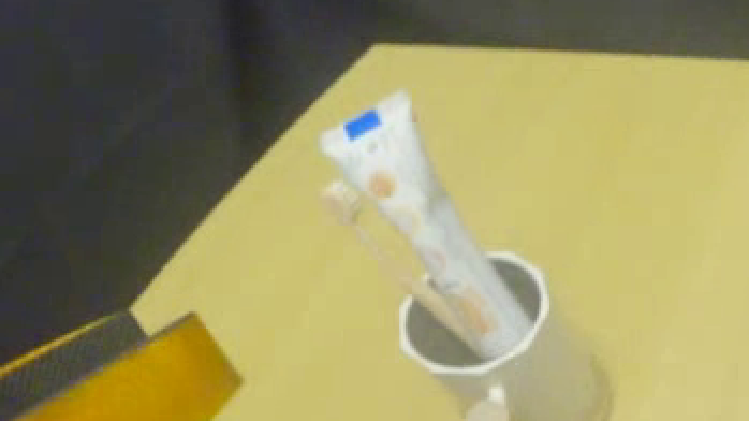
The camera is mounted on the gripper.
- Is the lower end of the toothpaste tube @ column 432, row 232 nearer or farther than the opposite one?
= farther
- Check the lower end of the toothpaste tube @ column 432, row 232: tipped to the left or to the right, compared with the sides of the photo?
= right
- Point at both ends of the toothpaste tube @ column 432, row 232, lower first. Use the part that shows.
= column 517, row 347 and column 357, row 112
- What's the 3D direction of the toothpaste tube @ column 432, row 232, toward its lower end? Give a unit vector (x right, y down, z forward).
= [0.49, 0.80, 0.34]
